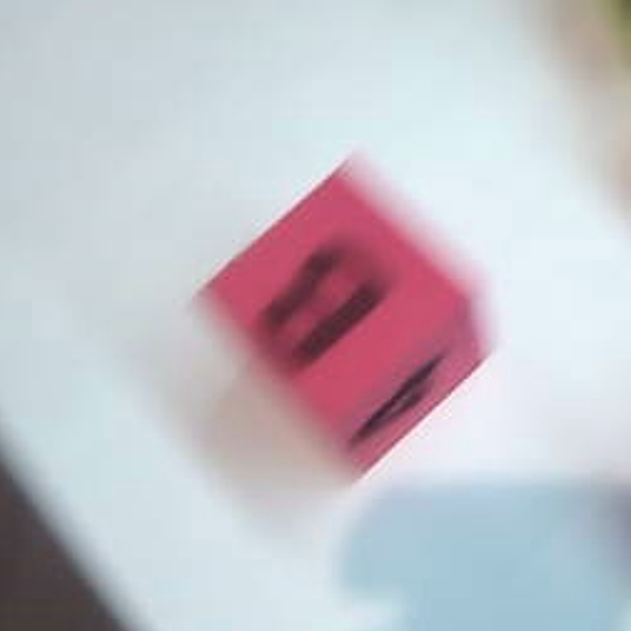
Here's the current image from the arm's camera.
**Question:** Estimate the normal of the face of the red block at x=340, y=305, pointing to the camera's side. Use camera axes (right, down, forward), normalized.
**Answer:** [-0.21, -0.33, -0.92]

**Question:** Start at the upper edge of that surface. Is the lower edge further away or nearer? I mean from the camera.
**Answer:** Nearer

